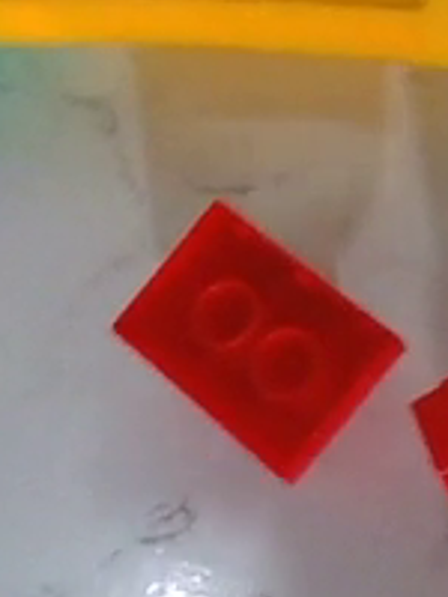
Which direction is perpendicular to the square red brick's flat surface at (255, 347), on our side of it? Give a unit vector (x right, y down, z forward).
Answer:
x=-0.42, y=-0.37, z=-0.83
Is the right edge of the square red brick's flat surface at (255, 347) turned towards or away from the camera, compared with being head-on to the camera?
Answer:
Towards the camera.
